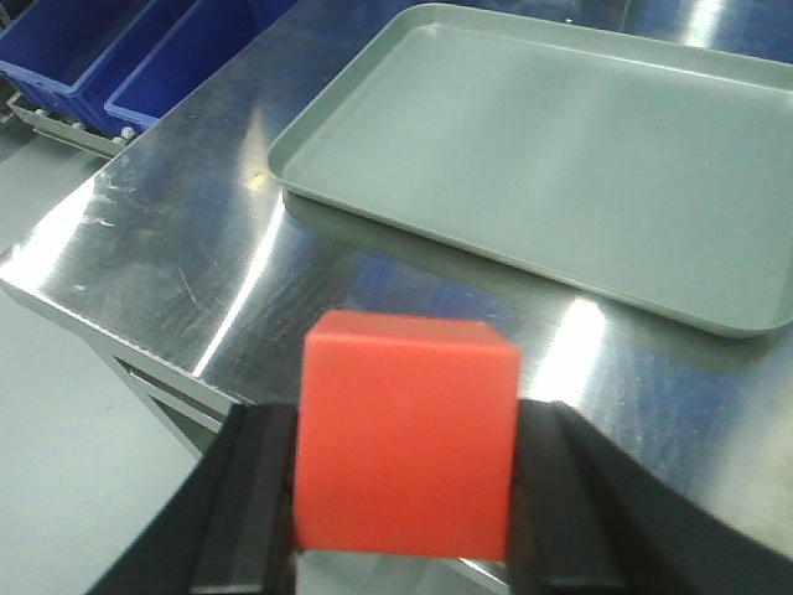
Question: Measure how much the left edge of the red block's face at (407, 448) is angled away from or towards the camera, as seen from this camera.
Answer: 4° towards.

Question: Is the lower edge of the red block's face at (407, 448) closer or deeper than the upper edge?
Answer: Deeper.

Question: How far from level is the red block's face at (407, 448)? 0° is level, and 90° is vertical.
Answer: 41°.

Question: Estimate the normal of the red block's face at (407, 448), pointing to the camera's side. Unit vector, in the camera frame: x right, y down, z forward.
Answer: [0.05, 0.09, -0.99]

